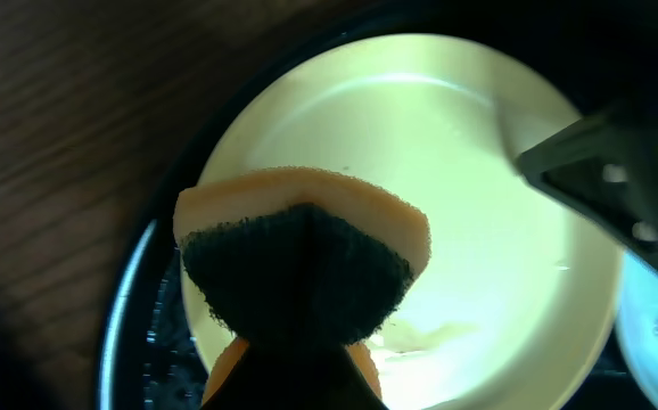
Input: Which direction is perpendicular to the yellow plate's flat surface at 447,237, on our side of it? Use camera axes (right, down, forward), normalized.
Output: x=0.15, y=0.10, z=-0.98
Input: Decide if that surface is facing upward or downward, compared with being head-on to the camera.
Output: Down
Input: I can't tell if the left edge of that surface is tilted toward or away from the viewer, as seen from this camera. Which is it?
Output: Toward
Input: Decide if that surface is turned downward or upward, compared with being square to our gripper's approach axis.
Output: Up
